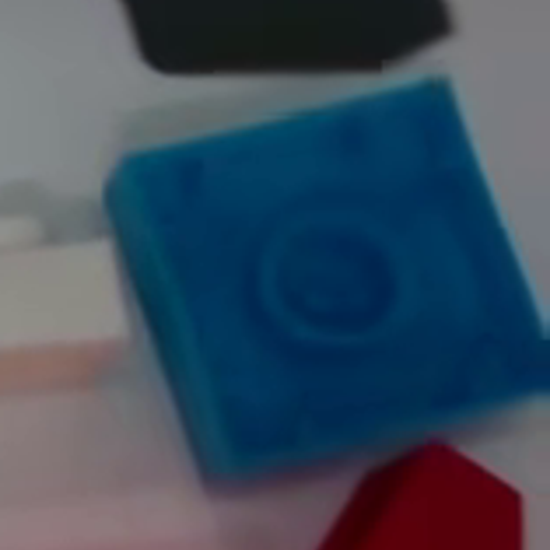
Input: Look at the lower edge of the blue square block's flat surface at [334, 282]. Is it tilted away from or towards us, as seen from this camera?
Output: Towards.
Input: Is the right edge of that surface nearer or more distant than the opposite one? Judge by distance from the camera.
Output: More distant.
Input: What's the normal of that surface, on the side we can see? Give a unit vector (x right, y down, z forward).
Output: [0.28, -0.27, -0.92]
